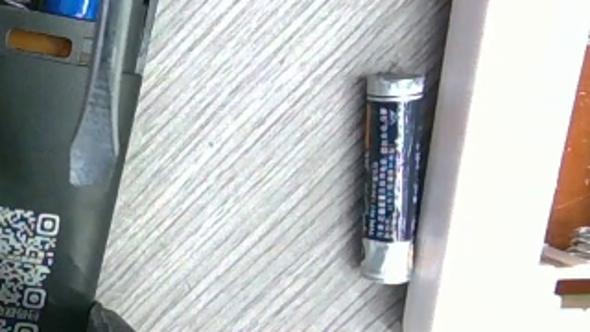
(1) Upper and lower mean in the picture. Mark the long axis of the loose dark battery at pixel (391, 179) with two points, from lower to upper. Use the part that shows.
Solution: (385, 285) and (397, 71)
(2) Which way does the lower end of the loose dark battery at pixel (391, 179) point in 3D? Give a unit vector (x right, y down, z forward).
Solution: [0.00, 0.97, 0.24]
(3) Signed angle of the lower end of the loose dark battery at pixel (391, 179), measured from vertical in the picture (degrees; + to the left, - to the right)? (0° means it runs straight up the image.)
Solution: 3
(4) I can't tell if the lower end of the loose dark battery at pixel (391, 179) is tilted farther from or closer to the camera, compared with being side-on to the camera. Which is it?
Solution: Farther from the camera
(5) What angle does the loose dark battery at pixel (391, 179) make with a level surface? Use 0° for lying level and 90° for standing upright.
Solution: 1°
